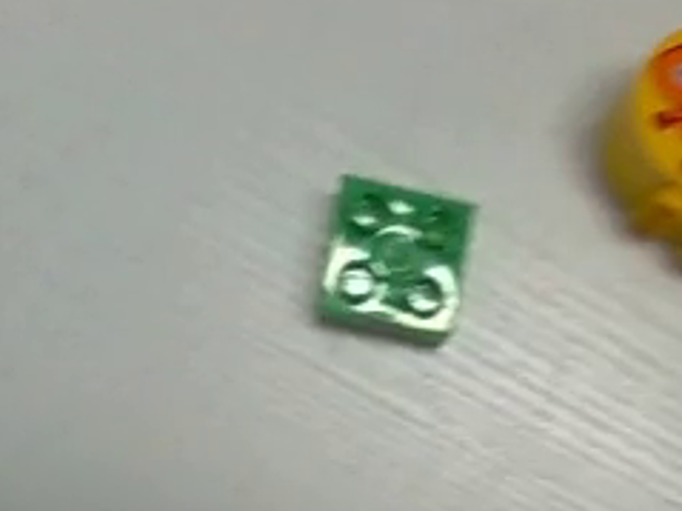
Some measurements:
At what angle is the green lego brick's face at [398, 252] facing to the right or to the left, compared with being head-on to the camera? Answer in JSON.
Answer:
{"direction": "right", "degrees": 6}
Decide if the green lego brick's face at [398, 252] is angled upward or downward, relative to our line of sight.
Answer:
up
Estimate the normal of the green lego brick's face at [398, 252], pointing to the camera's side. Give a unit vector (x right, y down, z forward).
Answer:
[0.05, -0.21, -0.98]
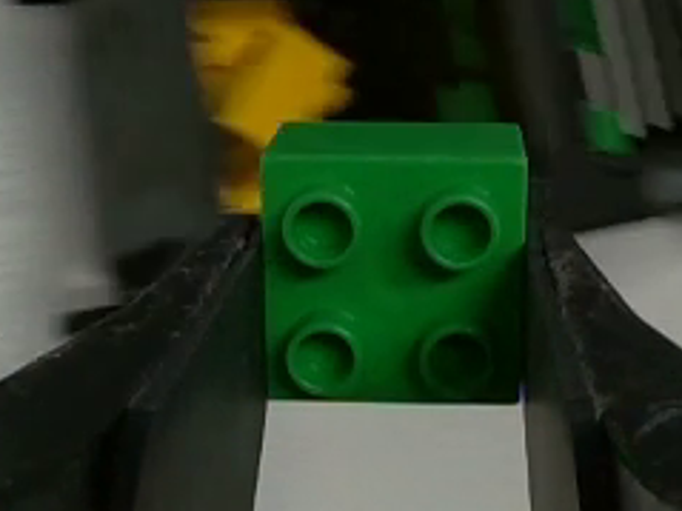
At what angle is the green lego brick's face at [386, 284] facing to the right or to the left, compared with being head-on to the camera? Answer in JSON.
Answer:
{"direction": "left", "degrees": 2}
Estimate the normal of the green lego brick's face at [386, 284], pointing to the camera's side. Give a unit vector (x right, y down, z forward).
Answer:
[-0.08, 0.22, -0.97]
